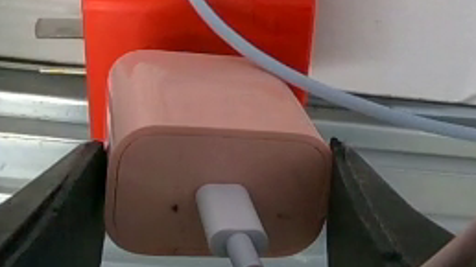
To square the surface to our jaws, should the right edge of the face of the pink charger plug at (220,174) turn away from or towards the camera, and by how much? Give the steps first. Normal (right, down, forward): (0.15, 0.36, -0.92)
Line between the fingertips: (1.00, 0.00, -0.02)
Result: Turn it towards the camera by 10 deg.
